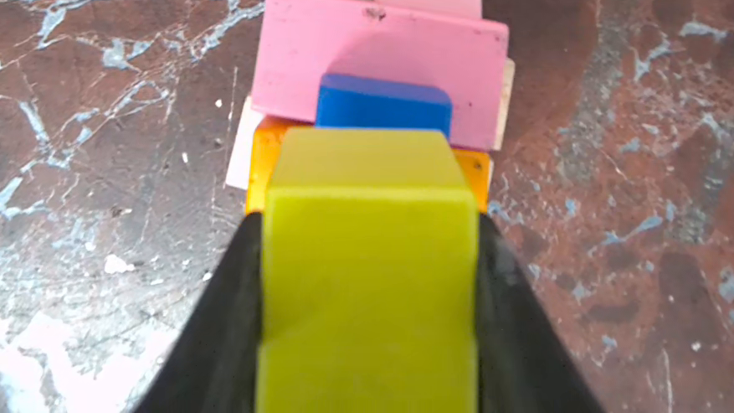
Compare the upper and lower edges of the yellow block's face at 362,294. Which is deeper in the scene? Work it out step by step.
Normal (right, down, forward): (0.05, 0.40, -0.92)
Result: the lower edge
